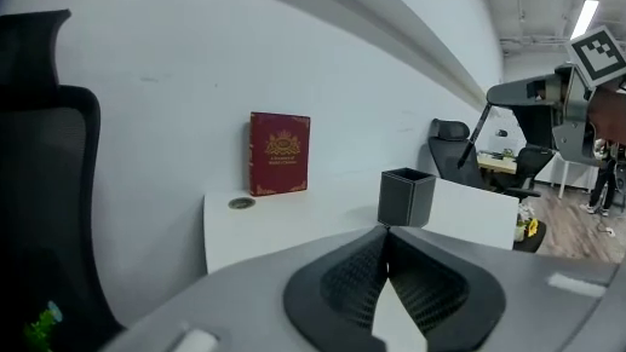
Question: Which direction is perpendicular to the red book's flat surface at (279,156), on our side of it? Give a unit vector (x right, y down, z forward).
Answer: x=0.39, y=0.25, z=-0.89

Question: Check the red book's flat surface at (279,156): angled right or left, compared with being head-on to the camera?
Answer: right

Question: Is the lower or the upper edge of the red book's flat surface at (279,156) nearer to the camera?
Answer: upper

